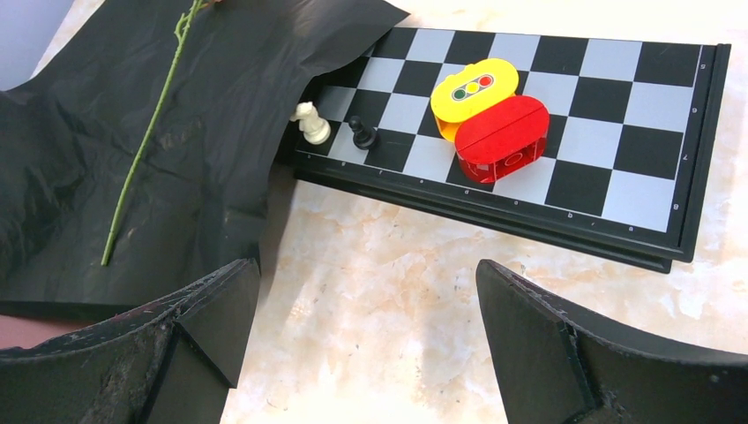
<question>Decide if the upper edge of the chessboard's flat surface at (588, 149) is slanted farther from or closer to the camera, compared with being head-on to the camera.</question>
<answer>Farther</answer>
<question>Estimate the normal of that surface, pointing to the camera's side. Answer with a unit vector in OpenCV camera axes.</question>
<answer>x=-0.31, y=-0.32, z=-0.89</answer>
